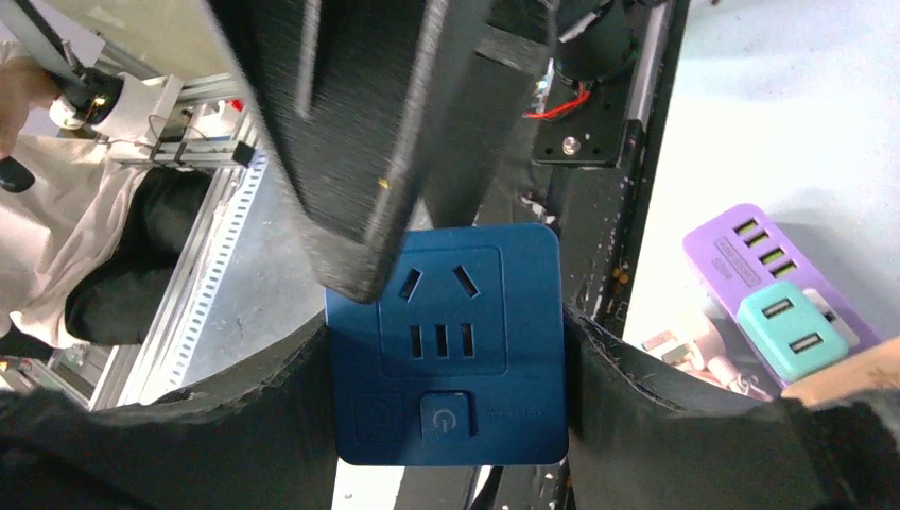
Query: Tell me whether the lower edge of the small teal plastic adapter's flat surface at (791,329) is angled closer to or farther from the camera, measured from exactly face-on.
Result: Closer.
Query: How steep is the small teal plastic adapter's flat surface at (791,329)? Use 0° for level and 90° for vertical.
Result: 1 degree.
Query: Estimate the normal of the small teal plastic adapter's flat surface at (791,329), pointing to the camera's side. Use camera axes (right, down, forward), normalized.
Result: (-0.51, -0.33, -0.79)
